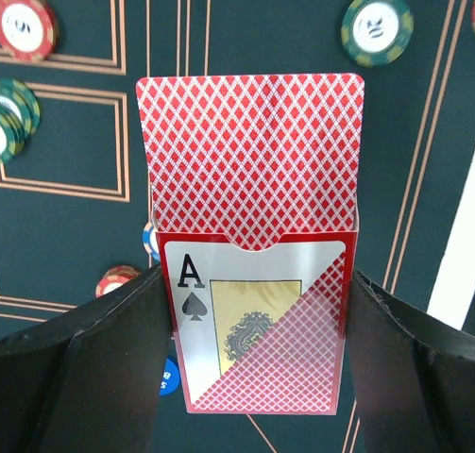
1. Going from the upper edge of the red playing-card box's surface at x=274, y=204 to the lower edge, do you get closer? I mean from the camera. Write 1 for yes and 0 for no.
0
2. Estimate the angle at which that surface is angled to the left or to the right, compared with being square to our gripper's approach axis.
1° left.
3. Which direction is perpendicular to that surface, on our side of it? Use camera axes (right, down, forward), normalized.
x=-0.12, y=0.39, z=-0.91
